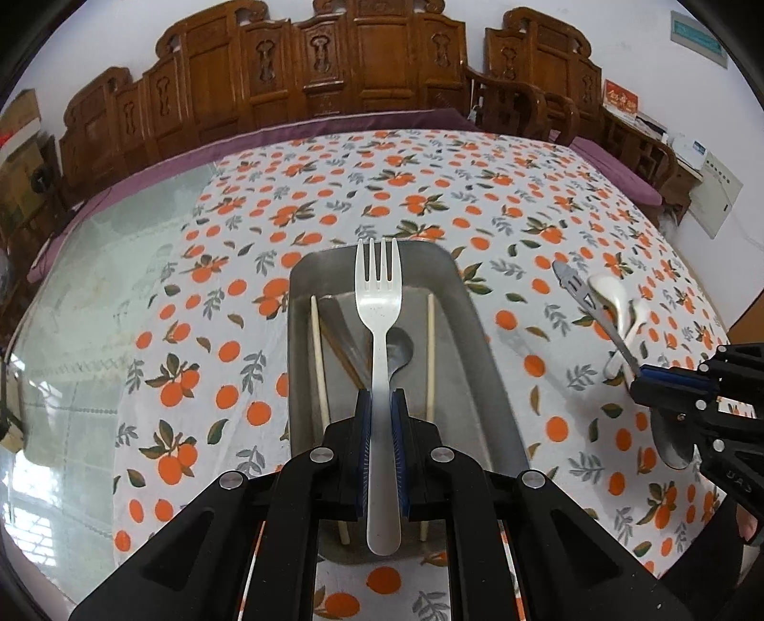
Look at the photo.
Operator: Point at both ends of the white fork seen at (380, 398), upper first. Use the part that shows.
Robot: (377, 239) and (384, 555)
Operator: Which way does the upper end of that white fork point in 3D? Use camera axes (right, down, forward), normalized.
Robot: [-0.02, -0.85, 0.52]
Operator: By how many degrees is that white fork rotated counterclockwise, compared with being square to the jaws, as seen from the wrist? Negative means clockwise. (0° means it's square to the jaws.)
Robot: 2
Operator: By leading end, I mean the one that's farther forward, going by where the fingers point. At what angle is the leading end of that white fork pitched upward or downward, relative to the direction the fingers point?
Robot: 46° up
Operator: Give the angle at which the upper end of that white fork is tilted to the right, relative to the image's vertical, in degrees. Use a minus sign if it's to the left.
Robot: -1
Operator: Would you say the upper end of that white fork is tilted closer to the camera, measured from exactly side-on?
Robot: nope
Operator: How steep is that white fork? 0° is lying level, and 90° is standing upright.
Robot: 5°
